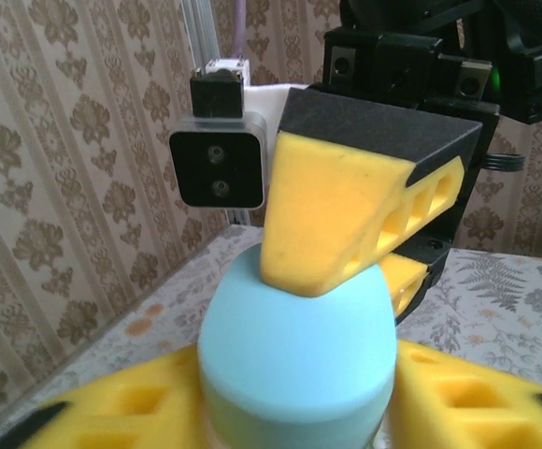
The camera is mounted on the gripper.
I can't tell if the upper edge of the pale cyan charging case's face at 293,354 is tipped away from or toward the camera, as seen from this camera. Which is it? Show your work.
Normal (right, down, forward): (0.04, -0.82, -0.57)
Result: away
